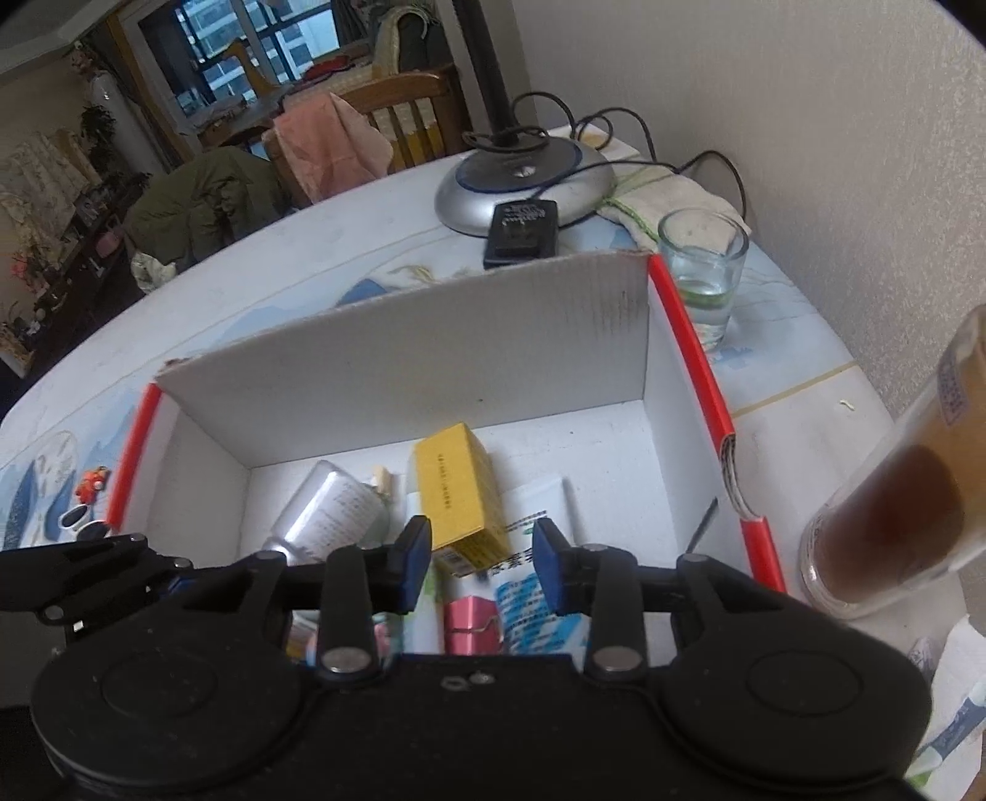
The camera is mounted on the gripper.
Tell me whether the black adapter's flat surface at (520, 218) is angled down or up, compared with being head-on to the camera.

Up

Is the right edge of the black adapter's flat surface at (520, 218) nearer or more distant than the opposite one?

Nearer

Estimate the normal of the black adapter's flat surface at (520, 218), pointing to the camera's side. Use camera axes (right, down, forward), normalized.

x=-0.19, y=-0.51, z=-0.84

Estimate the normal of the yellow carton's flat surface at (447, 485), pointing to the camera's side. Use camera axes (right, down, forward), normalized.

x=-0.40, y=-0.64, z=-0.65

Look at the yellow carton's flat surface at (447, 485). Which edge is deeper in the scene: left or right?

Left

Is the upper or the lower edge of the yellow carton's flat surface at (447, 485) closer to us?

Lower

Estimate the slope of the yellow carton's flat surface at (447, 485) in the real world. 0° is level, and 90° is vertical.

15 degrees

